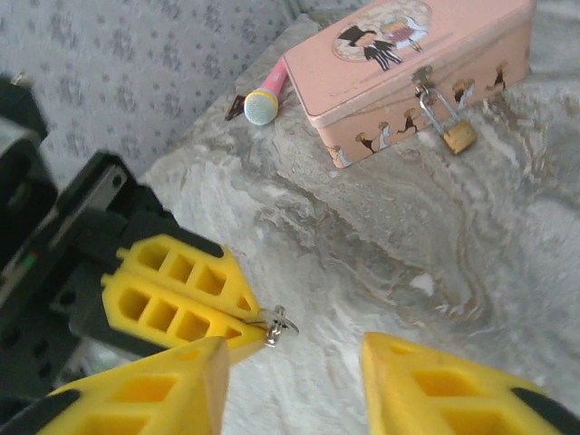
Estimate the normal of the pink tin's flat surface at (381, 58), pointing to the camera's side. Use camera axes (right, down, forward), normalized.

[-0.42, -0.55, -0.72]

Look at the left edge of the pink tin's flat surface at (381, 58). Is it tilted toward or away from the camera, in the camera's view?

Away from the camera

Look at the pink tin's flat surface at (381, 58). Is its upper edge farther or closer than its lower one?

Farther

